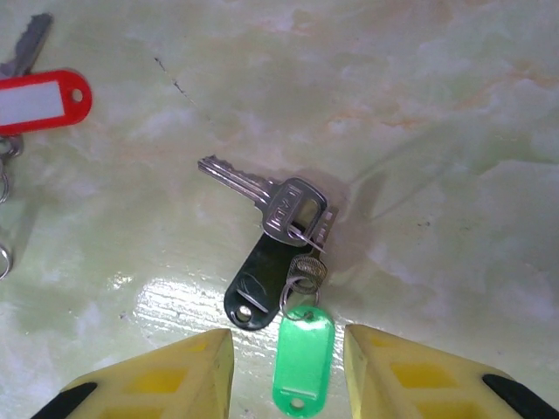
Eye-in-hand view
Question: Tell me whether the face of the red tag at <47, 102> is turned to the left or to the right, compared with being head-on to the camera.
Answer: to the left

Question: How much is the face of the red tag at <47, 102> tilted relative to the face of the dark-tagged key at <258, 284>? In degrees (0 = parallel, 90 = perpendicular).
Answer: 5 degrees

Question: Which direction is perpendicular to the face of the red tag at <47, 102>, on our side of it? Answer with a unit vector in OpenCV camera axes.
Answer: (-0.10, 0.08, -0.99)

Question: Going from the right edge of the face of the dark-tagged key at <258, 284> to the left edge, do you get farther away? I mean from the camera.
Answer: yes

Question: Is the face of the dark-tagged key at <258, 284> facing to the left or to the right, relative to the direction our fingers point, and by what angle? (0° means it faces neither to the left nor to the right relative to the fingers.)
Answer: to the left by 11 degrees

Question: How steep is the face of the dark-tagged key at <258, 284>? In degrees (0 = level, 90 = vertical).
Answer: 3 degrees

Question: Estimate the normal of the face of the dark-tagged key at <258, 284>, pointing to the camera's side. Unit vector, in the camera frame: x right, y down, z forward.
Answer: (-0.19, 0.06, -0.98)

